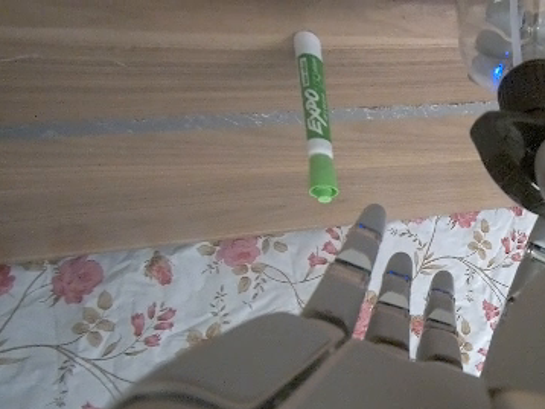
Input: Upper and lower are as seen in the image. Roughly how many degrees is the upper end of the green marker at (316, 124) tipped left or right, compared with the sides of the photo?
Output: 6 degrees left
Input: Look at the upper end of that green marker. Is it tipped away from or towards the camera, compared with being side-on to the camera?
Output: away from the camera
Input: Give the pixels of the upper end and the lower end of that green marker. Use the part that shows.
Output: (307, 31) and (325, 203)
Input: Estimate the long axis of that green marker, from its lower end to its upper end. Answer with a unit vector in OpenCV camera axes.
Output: x=-0.02, y=-0.90, z=0.43
